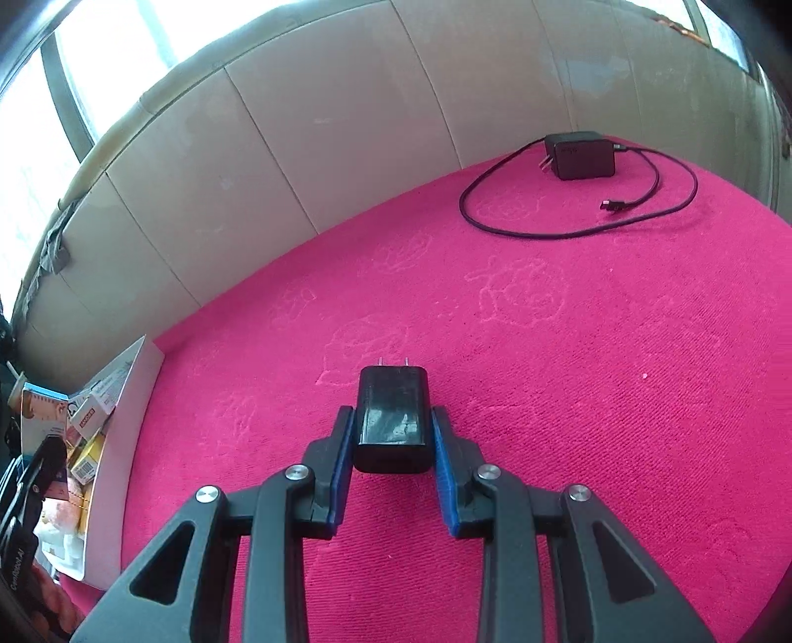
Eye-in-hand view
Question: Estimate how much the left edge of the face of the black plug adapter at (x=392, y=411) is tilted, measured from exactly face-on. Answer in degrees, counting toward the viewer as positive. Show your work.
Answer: Normal (right, down, forward): [-0.02, -0.83, -0.55]
Result: -2

